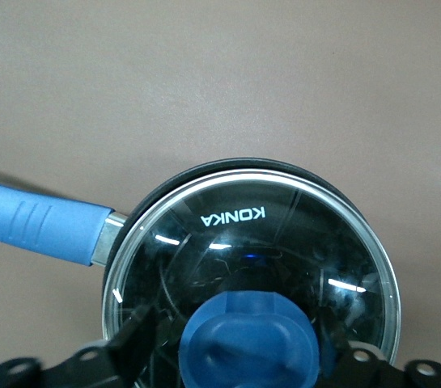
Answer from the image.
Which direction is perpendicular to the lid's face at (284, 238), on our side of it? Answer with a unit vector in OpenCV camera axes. [-0.08, 0.03, -1.00]
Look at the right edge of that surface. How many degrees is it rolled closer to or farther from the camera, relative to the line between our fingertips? Farther from the camera by 2°
